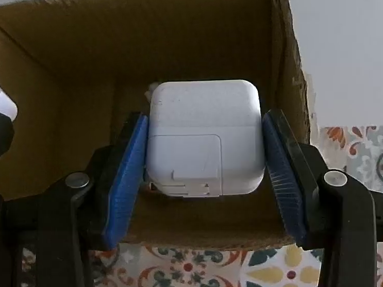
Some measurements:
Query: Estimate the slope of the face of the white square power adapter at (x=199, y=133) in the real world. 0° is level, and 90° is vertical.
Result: 16°
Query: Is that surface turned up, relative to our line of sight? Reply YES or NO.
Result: YES
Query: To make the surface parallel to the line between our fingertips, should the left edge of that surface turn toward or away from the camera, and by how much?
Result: Turn it 2° away from the camera
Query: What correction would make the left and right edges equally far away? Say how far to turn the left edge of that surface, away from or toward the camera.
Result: Turn it 1° away from the camera
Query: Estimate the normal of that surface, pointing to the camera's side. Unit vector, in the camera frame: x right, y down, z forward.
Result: (0.00, -0.42, -0.91)
